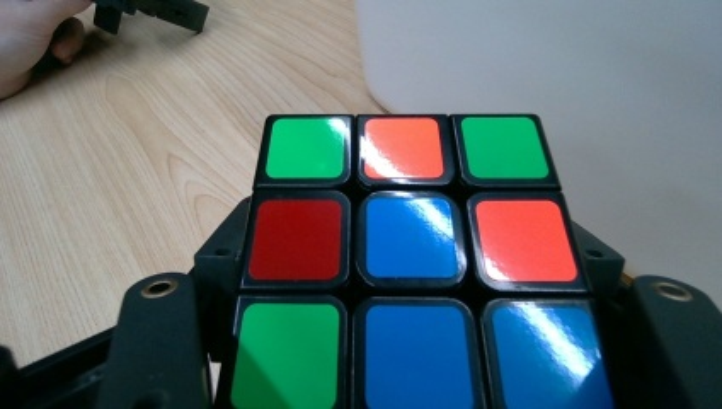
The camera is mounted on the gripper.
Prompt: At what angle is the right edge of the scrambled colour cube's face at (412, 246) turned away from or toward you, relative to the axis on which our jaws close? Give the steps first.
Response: Normal (right, down, forward): (-0.01, -0.51, -0.86)
Line between the fingertips: (1.00, 0.01, 0.01)
Result: 1° toward me

